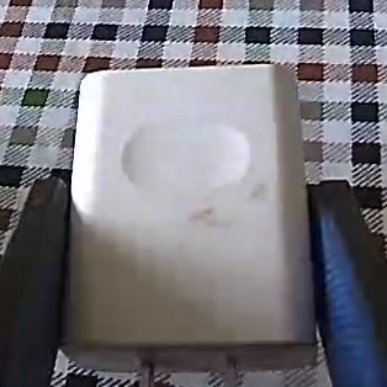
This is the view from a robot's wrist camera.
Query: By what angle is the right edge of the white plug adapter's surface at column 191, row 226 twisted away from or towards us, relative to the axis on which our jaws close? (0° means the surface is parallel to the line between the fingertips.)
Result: 6° towards us
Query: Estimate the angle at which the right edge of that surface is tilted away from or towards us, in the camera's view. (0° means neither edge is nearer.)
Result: 6° towards us
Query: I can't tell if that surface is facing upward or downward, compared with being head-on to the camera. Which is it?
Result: upward
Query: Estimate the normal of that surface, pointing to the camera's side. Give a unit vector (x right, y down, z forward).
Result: [-0.09, -0.38, -0.92]
